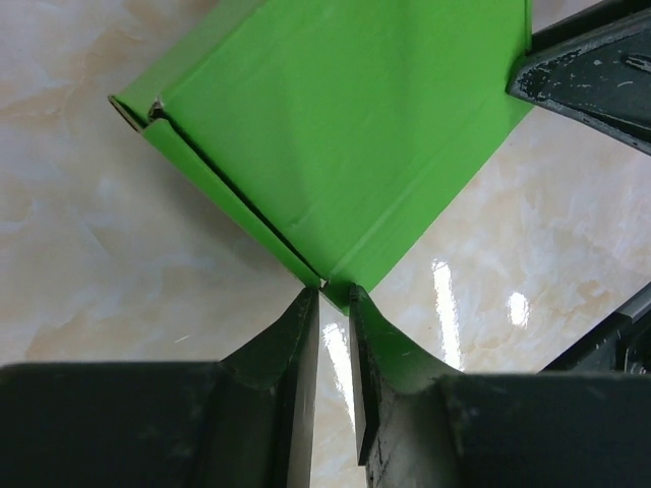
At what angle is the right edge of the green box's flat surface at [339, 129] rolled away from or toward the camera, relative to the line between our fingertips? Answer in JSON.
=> {"direction": "away", "degrees": 36}
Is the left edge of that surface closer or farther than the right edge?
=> Closer.
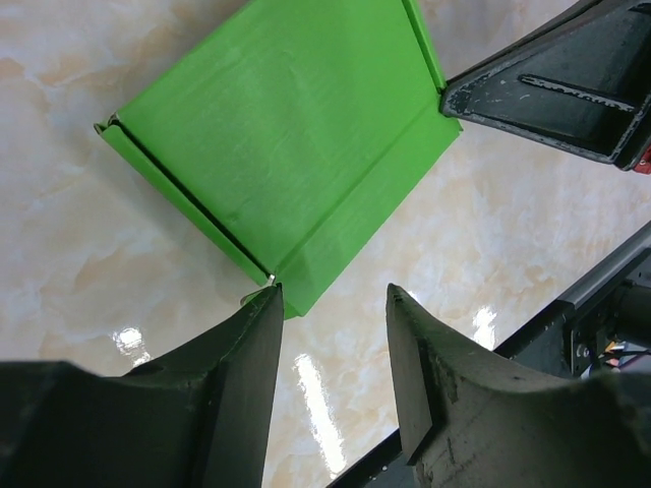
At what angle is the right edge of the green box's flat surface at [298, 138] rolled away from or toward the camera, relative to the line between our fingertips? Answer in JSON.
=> {"direction": "away", "degrees": 36}
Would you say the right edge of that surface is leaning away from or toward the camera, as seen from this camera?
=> Away.
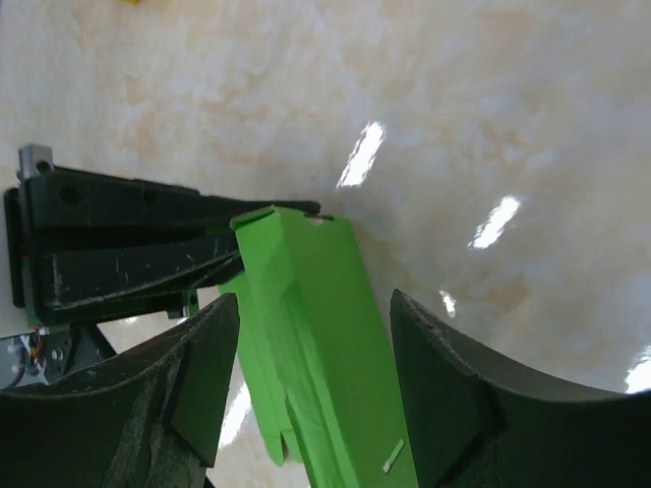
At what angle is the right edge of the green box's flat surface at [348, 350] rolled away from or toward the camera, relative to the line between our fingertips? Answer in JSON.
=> {"direction": "away", "degrees": 54}
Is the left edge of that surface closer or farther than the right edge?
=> Closer.
